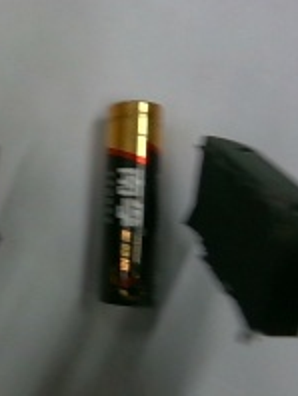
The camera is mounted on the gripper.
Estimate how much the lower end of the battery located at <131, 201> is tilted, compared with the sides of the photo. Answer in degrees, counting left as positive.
3

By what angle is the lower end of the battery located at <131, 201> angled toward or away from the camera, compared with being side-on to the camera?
toward by 8 deg

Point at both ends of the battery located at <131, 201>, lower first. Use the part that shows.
<125, 305> and <136, 100>

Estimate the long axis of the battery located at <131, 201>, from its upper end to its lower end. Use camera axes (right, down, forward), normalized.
[-0.05, 0.99, -0.14]

